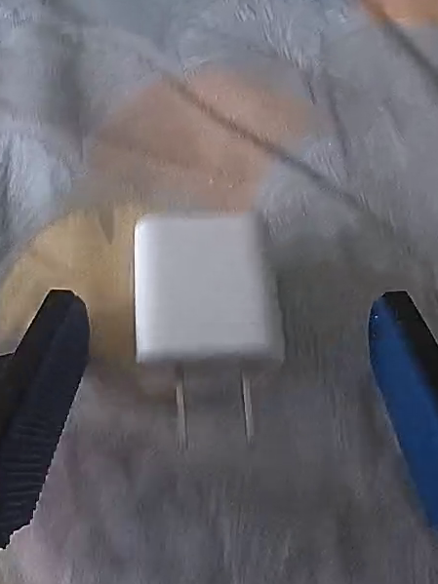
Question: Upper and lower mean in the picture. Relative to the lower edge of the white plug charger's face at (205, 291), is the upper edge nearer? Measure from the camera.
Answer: no

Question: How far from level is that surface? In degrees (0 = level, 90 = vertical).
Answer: 3 degrees

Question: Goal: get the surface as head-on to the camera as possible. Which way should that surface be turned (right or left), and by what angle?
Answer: 0 degrees

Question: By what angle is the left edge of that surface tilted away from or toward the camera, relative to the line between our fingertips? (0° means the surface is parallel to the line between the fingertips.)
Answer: 1 degree toward

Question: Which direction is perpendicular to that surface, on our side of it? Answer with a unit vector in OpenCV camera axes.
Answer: x=0.03, y=-0.44, z=-0.90

